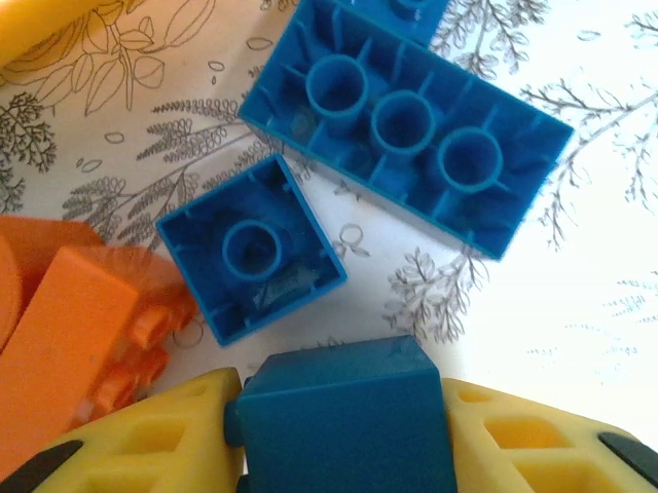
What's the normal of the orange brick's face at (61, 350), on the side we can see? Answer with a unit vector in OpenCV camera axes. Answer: x=-0.05, y=0.00, z=-1.00
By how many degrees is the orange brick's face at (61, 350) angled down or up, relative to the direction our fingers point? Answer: 26 deg up
